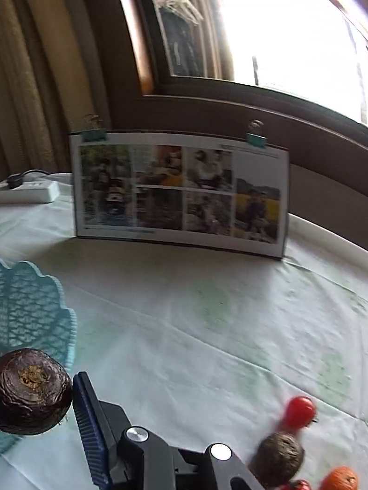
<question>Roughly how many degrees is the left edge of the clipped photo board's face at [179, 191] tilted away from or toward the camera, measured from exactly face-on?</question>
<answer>Toward the camera by 3°.</answer>
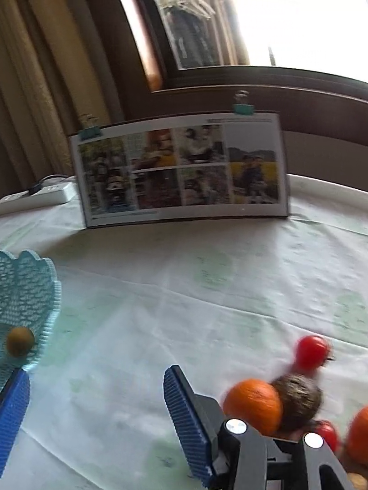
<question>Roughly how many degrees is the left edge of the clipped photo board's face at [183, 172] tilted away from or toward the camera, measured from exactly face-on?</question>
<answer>Away from the camera by 3°.</answer>
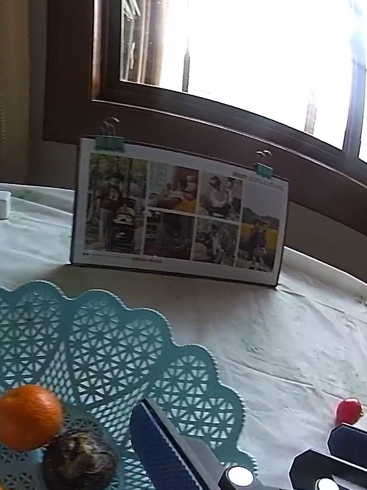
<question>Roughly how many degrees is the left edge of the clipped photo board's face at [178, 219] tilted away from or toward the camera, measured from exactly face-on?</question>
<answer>Toward the camera by 24°.</answer>
